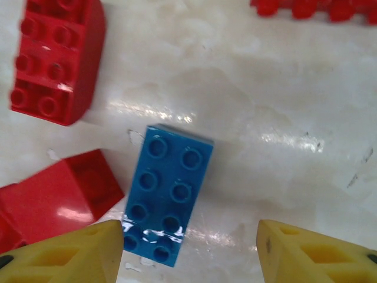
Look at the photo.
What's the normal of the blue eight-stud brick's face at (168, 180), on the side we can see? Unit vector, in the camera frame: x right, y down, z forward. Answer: (-0.11, 0.10, -0.99)
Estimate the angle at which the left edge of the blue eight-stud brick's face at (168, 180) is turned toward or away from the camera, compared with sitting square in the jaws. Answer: away by 6 degrees
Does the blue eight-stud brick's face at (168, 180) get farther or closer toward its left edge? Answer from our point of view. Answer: farther
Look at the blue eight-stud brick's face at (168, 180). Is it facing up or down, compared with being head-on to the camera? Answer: down
